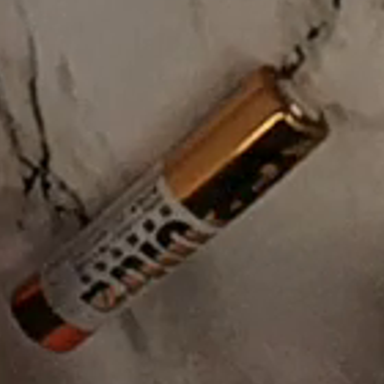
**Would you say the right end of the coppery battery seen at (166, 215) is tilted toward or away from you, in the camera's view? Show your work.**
Ends: right (300, 94); left (26, 331)
Axis, left to right (right, down, forward): (0.66, -0.60, -0.45)
Result: toward

